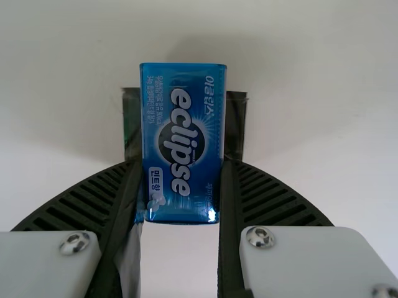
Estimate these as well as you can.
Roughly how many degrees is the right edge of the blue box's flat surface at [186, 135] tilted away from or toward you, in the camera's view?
3° toward.
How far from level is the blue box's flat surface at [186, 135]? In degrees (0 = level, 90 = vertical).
3°.
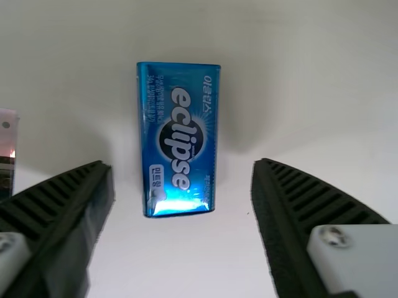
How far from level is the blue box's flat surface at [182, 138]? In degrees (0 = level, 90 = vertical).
2°.
